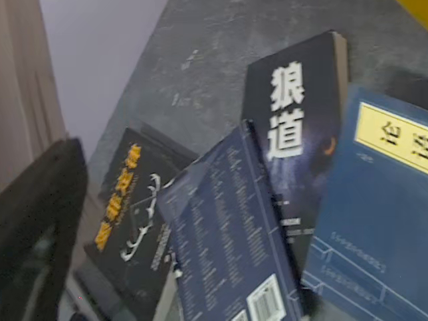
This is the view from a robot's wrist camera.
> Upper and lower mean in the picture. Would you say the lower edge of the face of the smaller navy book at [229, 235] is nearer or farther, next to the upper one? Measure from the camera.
Nearer.
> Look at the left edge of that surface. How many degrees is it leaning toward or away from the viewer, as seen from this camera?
43 deg away.
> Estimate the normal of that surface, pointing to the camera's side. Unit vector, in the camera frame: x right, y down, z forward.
[-0.68, -0.27, -0.68]
